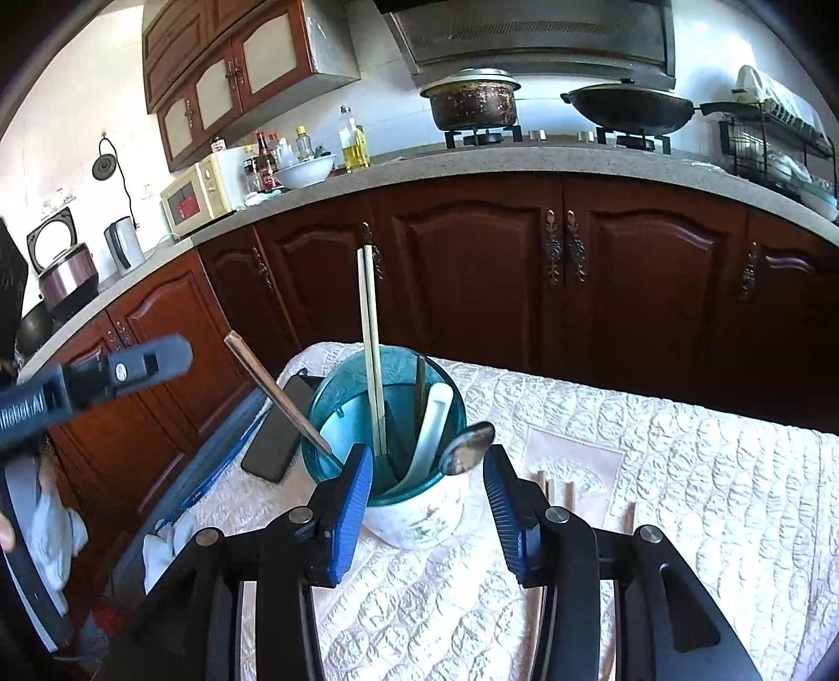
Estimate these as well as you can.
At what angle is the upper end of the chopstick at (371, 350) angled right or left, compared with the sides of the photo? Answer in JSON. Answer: {"direction": "left", "degrees": 5}
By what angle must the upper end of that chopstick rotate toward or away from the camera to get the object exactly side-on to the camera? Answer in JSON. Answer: {"turn": "away", "degrees": 6}
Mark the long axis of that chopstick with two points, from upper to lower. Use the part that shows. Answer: (365, 245) and (381, 456)
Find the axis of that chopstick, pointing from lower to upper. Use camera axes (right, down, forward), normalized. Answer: x=-0.06, y=-1.00, z=-0.08
